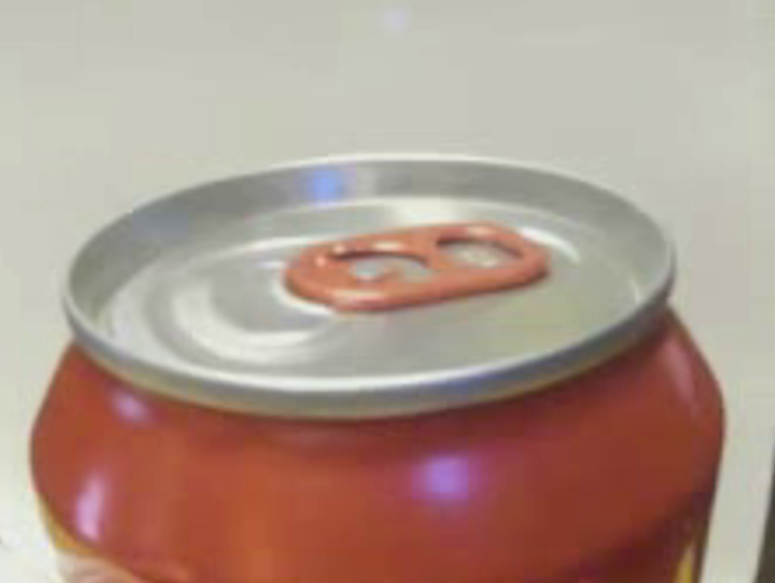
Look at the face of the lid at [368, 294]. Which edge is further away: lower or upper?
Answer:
upper
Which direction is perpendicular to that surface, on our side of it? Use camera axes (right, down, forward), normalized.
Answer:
(-0.06, -0.86, -0.50)
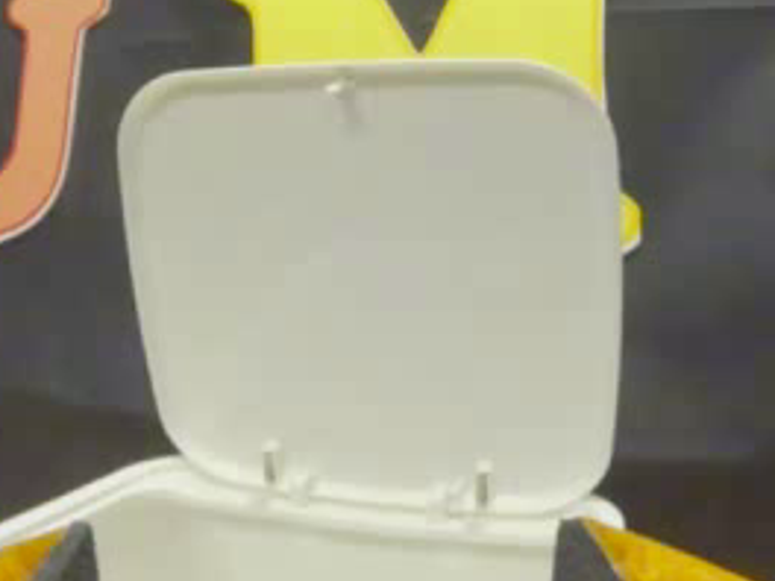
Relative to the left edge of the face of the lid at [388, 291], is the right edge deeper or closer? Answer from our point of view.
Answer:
closer
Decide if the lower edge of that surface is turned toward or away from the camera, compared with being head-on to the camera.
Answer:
away
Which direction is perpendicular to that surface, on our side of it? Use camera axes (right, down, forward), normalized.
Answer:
(-0.27, 0.25, -0.93)
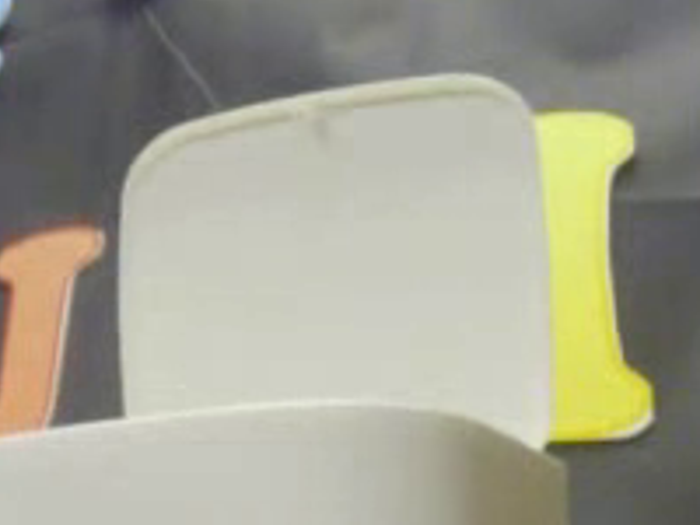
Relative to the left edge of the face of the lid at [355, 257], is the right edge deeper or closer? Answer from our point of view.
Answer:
closer
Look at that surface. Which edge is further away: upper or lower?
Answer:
upper
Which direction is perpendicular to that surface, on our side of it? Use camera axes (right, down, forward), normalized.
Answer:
(-0.35, -0.23, -0.91)
